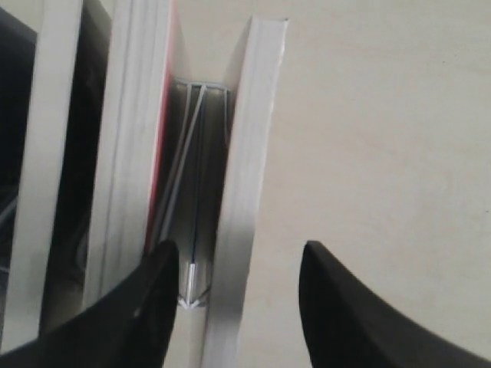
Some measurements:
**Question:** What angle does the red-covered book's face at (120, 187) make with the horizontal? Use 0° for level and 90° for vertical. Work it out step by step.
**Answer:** Normal (right, down, forward): x=0.05, y=0.05, z=-1.00
Up: x=0.04, y=0.08, z=-1.00
Result: 2°

